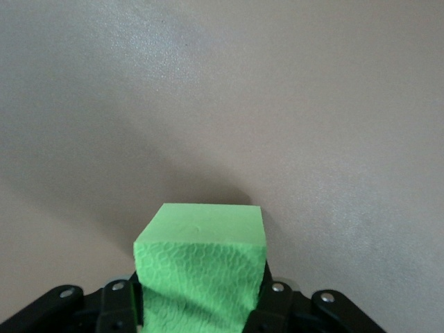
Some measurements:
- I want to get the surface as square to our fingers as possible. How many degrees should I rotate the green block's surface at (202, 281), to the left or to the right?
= turn it left by 2°
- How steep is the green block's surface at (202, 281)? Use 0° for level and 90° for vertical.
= 6°
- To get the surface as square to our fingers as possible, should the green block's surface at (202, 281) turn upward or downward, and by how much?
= turn it up by 7°
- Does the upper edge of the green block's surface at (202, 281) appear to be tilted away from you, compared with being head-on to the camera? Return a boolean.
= false
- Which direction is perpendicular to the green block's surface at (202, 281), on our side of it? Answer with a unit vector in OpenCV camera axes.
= x=0.02, y=0.20, z=-0.98
